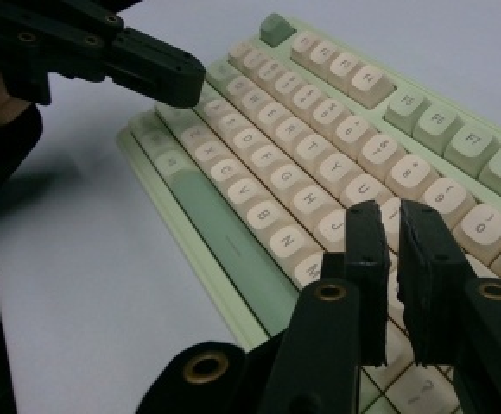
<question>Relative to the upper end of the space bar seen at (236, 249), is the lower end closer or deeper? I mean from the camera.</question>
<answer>closer</answer>
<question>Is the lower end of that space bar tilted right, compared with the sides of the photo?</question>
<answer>yep</answer>
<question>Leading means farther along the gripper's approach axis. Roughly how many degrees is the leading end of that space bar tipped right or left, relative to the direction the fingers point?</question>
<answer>left by 42 degrees</answer>
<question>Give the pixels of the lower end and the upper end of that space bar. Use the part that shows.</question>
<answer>(290, 323) and (181, 172)</answer>
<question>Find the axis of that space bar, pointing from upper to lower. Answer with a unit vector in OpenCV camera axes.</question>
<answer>[0.46, 0.57, -0.68]</answer>
